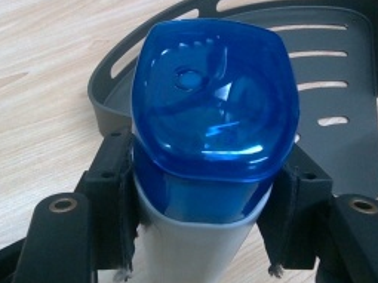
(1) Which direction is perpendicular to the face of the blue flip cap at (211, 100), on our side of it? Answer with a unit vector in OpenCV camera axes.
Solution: x=0.04, y=-0.38, z=-0.92
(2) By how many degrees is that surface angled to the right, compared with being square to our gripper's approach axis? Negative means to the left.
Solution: -2
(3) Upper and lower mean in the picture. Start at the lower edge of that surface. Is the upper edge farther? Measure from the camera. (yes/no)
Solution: Yes
